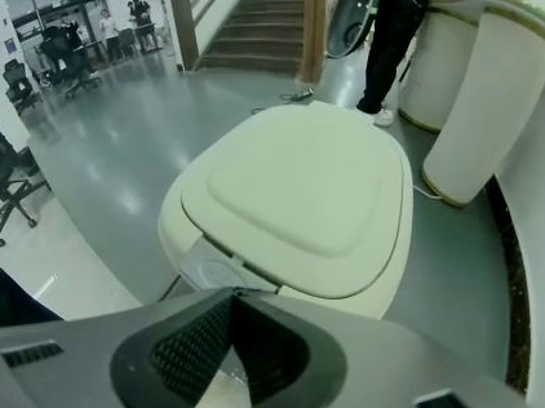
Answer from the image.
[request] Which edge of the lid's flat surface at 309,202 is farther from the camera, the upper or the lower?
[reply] Upper
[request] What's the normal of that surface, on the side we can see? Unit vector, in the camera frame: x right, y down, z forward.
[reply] x=0.05, y=-0.65, z=-0.76
